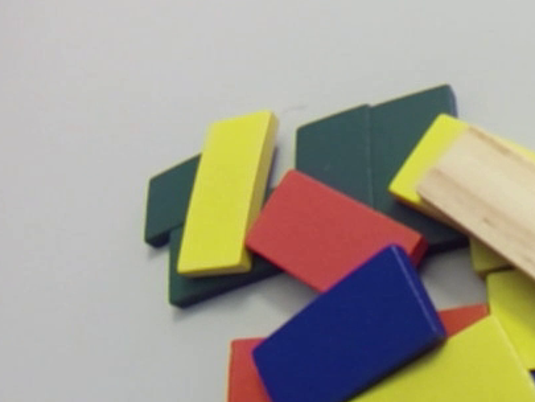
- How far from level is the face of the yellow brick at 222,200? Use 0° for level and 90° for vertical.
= 2 degrees
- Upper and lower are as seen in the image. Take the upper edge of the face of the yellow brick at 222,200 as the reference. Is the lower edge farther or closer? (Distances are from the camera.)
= Closer
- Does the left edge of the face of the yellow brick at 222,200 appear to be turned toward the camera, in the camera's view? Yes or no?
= No
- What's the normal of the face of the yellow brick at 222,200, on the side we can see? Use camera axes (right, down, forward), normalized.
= [-0.52, -0.38, -0.77]
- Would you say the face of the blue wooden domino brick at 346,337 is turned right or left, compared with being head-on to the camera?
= Left
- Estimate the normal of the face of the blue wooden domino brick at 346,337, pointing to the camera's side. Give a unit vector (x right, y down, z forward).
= [-0.62, -0.19, -0.76]
